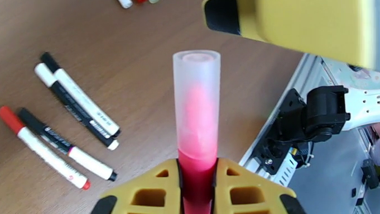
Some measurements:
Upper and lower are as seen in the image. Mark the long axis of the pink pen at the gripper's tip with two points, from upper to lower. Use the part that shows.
198,50 and 198,213
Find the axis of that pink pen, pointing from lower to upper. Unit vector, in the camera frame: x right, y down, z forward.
(-0.01, -0.90, -0.43)
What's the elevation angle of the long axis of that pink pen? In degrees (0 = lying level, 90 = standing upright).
34 degrees
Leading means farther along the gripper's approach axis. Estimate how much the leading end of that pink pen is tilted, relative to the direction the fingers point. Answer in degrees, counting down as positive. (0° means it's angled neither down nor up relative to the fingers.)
-74
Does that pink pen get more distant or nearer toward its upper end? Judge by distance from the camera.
Nearer
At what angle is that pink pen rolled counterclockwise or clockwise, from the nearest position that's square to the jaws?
0 degrees
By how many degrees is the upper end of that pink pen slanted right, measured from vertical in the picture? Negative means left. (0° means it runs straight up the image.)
0
